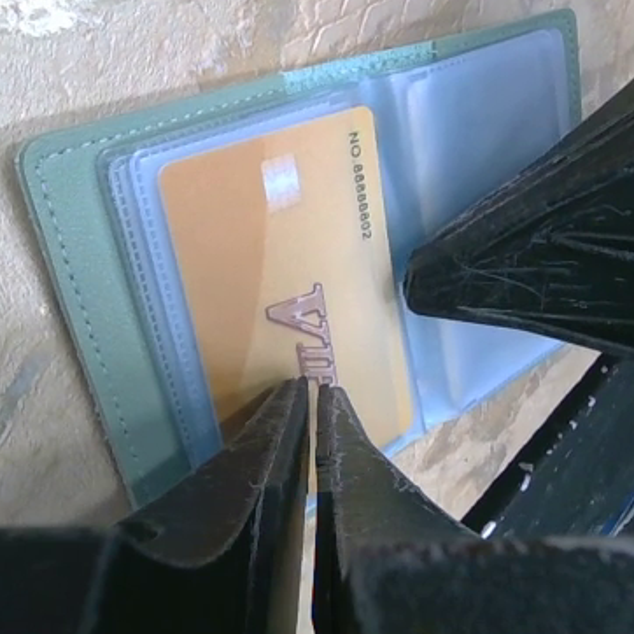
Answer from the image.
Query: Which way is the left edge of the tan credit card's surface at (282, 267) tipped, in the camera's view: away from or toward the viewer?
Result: Toward the viewer.
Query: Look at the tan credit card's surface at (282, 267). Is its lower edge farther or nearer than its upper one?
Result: Farther.
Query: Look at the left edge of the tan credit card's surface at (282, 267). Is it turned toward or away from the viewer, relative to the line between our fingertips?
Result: Toward the viewer.
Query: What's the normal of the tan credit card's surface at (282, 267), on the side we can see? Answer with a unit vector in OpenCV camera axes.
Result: (0.60, 0.18, -0.78)
